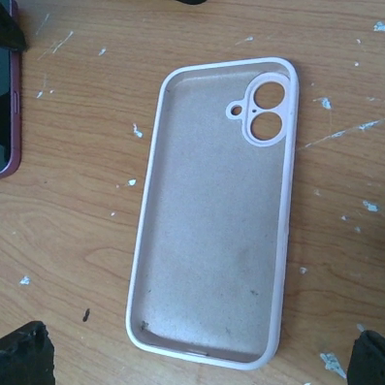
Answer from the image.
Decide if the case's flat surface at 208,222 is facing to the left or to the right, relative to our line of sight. left
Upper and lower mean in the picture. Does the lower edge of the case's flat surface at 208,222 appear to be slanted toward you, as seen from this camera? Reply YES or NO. YES
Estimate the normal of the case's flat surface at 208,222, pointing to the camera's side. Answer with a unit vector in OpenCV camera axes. (-0.40, -0.27, -0.88)
